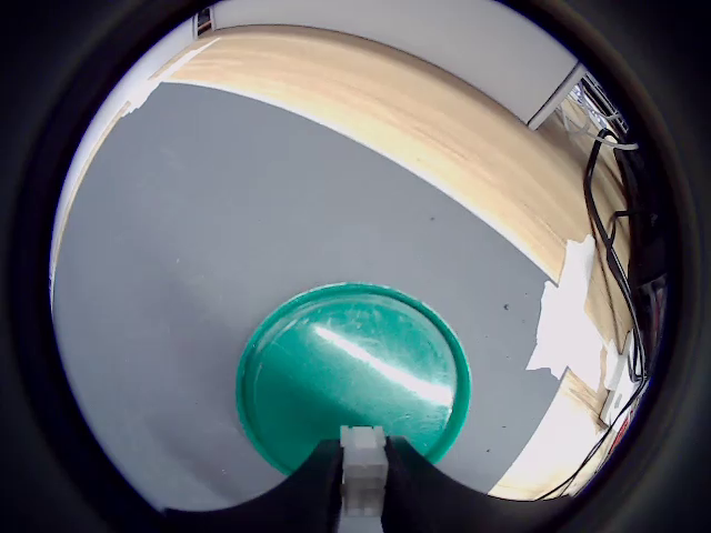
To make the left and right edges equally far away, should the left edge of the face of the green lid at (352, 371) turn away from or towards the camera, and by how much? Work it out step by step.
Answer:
Normal (right, down, forward): [0.05, -0.21, -0.98]
Result: Turn it 2 degrees away from the camera
